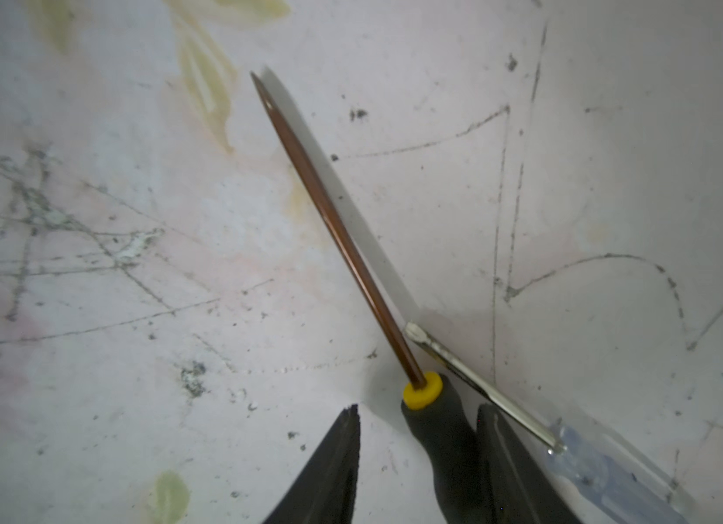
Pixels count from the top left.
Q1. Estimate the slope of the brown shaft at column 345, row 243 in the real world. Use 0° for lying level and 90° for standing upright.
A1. 2°.

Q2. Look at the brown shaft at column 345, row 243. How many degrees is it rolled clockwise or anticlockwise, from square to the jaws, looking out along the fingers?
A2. Anticlockwise by 29°.

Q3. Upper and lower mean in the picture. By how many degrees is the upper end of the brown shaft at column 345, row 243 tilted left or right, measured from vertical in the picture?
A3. Left by 28°.

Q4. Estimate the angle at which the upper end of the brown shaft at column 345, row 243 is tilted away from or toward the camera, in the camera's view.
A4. Toward the camera by 2°.

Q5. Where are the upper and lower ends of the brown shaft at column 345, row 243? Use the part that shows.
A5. column 253, row 72 and column 422, row 388

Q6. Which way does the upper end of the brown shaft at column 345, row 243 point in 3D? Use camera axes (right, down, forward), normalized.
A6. (-0.49, -0.87, -0.11)

